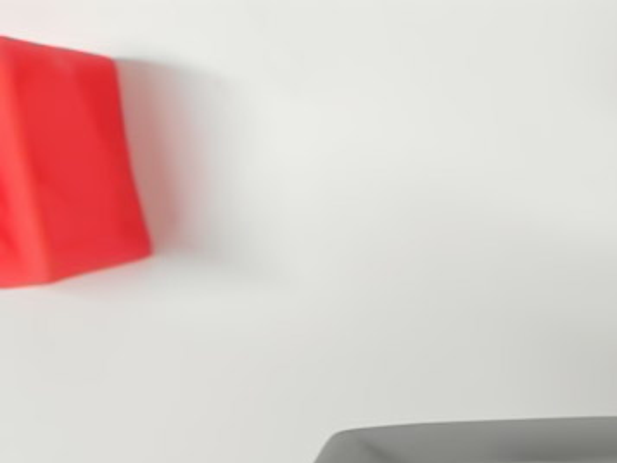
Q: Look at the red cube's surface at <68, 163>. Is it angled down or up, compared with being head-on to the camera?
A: Up
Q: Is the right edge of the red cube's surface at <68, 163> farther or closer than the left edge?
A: Farther
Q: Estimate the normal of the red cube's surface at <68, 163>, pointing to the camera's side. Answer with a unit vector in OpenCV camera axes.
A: x=0.95, y=-0.12, z=-0.27
